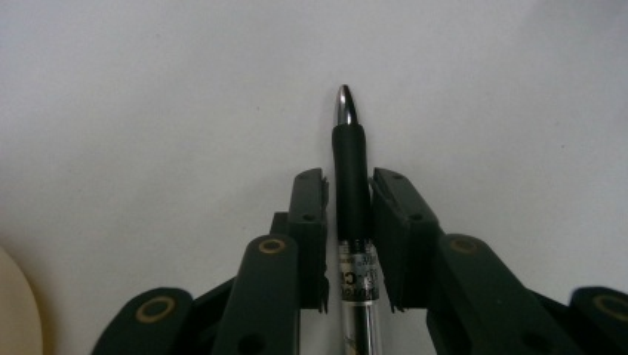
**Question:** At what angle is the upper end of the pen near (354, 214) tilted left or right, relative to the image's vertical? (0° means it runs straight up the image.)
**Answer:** 4° left

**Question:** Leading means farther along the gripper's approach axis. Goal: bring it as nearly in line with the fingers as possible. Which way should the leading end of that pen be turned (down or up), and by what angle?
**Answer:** turn it 59° down

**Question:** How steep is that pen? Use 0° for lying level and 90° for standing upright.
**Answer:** 1°

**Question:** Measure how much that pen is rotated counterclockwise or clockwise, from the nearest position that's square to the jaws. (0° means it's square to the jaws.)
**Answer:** 3° counterclockwise

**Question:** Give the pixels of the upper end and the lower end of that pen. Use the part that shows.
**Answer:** (345, 86) and (363, 354)

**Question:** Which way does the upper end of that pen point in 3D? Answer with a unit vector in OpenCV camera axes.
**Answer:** (-0.04, -0.97, 0.23)

